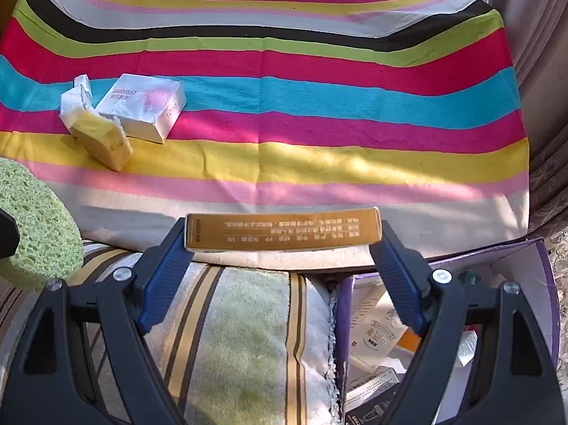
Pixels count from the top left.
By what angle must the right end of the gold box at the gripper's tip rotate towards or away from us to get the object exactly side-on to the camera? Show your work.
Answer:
Ends: right (382,224); left (183,234)
Axis, left to right (right, down, forward): [1.00, -0.05, 0.02]
Result: turn it towards us by 1°
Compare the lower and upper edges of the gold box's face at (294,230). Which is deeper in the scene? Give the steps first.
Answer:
Normal (right, down, forward): [0.00, -0.26, -0.97]
Result: upper
